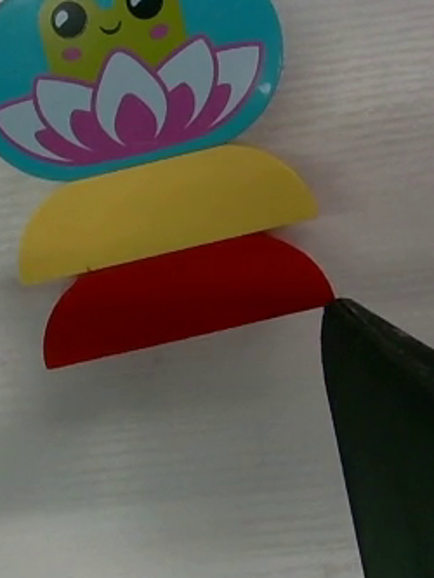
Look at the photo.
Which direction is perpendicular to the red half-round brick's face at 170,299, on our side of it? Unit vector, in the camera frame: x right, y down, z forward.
x=0.11, y=0.25, z=-0.96
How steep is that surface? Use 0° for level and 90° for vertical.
2 degrees.
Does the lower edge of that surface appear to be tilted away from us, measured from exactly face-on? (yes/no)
Yes.
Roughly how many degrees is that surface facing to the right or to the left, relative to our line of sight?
Right by 2 degrees.
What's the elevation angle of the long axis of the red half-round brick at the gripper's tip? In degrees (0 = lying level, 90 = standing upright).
2 degrees.
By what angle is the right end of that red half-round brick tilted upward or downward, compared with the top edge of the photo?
Up by 15 degrees.
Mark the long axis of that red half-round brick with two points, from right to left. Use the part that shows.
324,259 and 39,337
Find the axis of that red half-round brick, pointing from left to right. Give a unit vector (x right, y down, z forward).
x=0.96, y=-0.27, z=0.04
